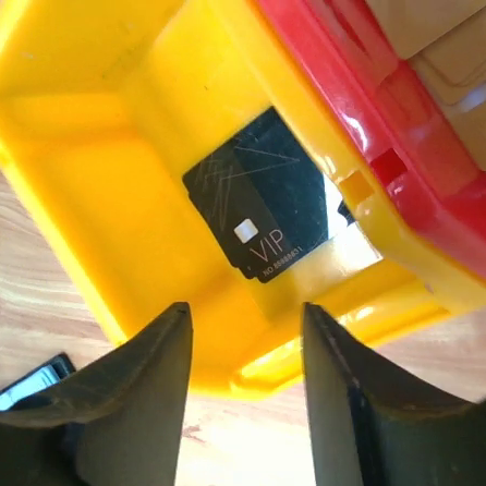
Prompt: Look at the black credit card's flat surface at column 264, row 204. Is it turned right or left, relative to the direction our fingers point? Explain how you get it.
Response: Normal (right, down, forward): (-0.47, 0.27, -0.84)
Fingers: (0.01, -0.75, 0.67)
Result: left

